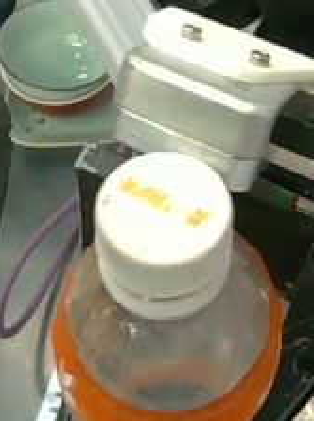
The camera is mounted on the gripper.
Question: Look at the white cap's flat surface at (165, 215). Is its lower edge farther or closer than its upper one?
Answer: Closer

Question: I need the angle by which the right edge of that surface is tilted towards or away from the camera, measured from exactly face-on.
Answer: 3 degrees towards the camera

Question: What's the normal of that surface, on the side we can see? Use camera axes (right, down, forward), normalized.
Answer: x=-0.05, y=-0.48, z=-0.87

